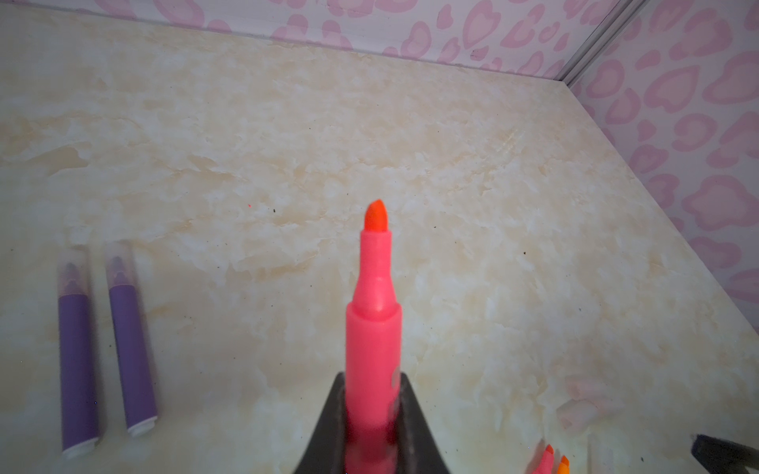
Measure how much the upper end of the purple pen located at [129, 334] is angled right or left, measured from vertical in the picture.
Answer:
8° left
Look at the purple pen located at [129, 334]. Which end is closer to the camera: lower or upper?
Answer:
The lower end
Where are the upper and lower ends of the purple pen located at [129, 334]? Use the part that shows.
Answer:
[116, 242] and [143, 433]
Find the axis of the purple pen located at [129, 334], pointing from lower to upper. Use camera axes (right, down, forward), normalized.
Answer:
x=-0.47, y=-0.82, z=0.33
